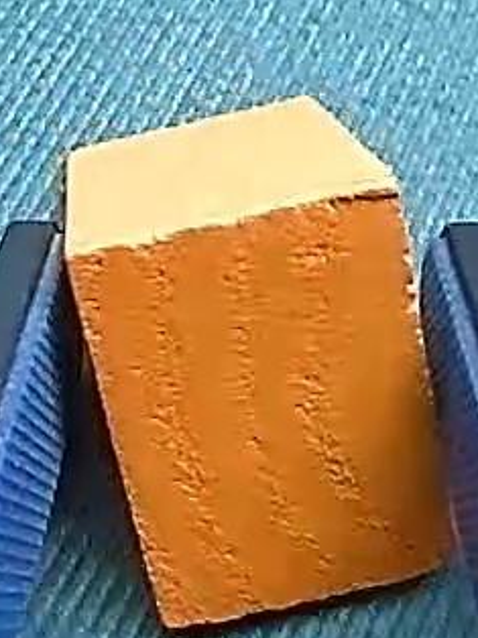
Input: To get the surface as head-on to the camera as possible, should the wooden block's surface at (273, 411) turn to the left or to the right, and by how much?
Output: Turn it 8° to the left.
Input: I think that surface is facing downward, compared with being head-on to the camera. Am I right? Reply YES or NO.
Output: YES
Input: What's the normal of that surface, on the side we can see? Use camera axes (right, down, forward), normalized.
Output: [0.11, 0.33, -0.94]
